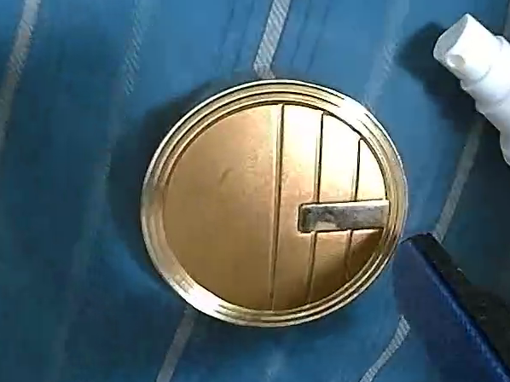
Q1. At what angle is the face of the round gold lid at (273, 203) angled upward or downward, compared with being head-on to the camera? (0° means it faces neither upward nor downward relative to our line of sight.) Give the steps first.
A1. Normal (right, down, forward): x=0.09, y=0.29, z=-0.95
Result: 19° down

